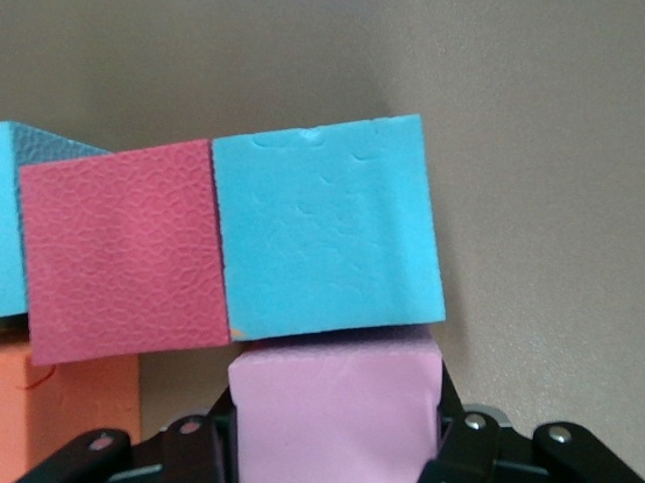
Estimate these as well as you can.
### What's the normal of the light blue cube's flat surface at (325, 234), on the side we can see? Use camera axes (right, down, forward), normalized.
(-0.19, 0.00, -0.98)

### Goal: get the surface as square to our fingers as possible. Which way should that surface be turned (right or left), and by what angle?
turn it 5 degrees right

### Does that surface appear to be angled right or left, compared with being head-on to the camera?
left

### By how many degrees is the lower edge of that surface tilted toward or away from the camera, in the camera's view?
1 degree toward the camera

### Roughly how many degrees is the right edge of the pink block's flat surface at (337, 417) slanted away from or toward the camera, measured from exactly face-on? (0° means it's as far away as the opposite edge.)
8 degrees toward the camera

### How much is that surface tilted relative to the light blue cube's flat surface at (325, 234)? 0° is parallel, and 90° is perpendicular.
2 degrees

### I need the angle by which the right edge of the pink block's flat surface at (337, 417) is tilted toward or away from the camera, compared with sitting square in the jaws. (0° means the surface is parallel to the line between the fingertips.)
3 degrees toward the camera

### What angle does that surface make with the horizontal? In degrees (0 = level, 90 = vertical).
2 degrees

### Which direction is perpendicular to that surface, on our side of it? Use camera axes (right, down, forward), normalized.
(-0.16, 0.01, -0.99)

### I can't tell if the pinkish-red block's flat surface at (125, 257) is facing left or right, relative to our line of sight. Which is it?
left

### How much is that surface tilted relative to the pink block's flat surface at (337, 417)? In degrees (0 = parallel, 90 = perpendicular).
2 degrees

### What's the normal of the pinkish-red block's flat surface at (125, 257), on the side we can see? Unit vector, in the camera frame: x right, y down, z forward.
(-0.19, -0.01, -0.98)

